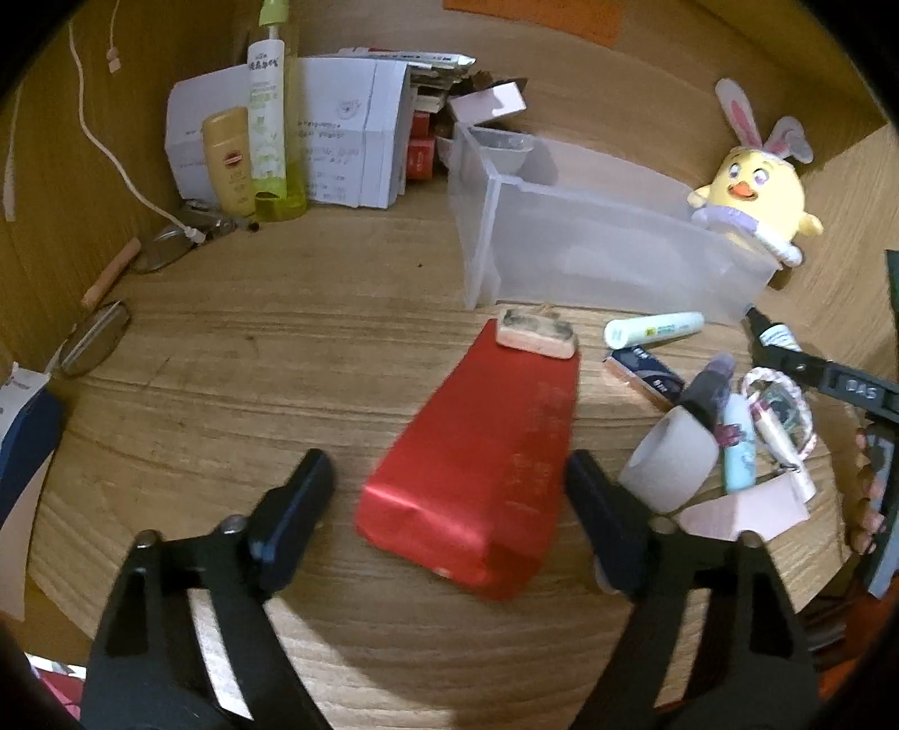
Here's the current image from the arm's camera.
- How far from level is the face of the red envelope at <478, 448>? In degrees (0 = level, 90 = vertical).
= 14°
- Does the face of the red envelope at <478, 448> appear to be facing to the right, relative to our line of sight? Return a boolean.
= True
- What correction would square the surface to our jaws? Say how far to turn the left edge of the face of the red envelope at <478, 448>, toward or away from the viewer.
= Turn it away from the viewer by 11°
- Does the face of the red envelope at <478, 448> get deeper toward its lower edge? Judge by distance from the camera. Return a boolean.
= False
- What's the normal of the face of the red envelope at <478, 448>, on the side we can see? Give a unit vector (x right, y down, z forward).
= x=0.21, y=-0.80, z=-0.57
